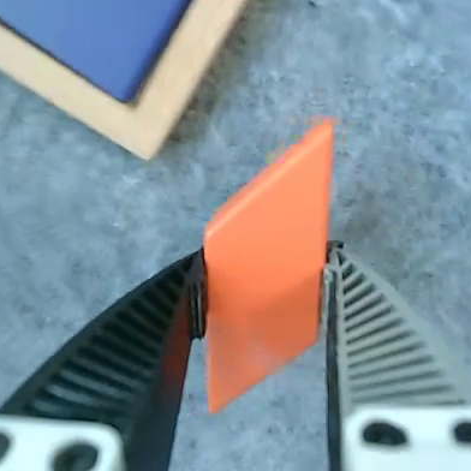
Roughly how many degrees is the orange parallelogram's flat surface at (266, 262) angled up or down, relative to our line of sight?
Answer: Down by 30 degrees
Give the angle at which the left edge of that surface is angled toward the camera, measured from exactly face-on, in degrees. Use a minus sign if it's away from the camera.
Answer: -4
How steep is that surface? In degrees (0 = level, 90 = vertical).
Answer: 4 degrees
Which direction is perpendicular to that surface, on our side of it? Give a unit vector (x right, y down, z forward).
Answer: (-0.11, 0.46, -0.88)
